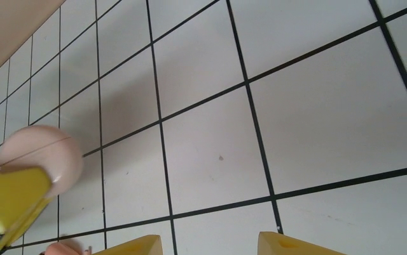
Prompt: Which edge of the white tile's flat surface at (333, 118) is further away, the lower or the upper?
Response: upper

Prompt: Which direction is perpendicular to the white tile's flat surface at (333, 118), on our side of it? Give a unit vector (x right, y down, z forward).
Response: [-0.54, -0.24, -0.81]

